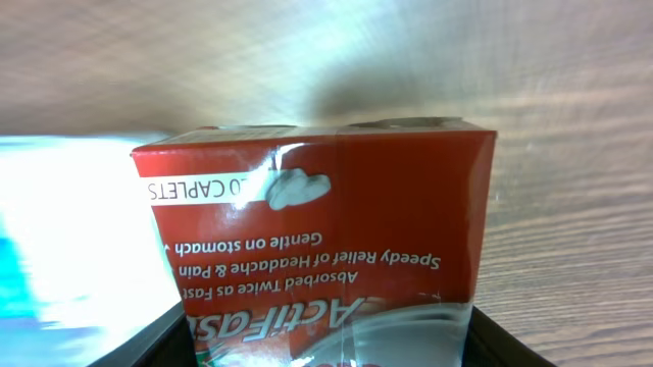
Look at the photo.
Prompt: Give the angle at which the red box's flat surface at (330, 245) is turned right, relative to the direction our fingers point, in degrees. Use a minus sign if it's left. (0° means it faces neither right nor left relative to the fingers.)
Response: 2

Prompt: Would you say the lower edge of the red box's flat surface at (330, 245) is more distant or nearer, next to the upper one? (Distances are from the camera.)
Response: More distant

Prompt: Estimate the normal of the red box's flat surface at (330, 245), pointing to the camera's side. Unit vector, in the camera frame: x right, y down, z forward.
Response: (0.03, 0.30, -0.95)

